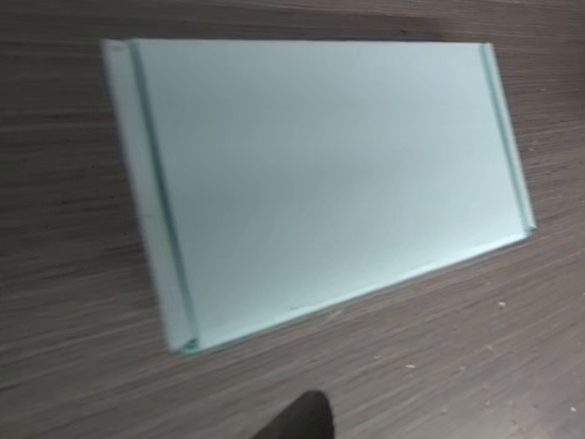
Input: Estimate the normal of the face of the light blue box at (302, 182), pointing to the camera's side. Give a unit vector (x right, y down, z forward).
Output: (0.10, -0.11, -0.99)
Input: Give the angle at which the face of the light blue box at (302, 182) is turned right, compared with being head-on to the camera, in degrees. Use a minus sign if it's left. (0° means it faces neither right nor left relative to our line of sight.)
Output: 7
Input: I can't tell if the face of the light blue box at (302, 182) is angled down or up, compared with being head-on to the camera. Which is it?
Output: up
